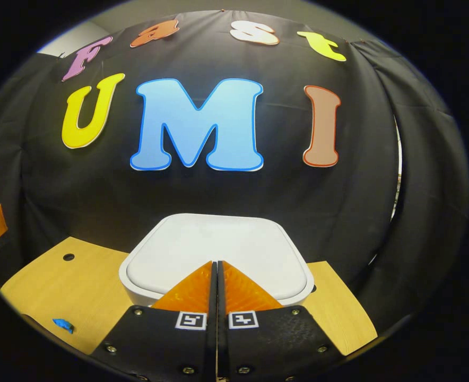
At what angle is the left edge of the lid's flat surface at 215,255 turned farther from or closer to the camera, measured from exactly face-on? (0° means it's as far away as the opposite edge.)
closer to the camera by 4°

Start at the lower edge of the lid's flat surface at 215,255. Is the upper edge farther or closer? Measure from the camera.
farther

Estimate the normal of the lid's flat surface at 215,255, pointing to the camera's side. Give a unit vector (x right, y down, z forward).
x=0.08, y=-0.95, z=-0.29

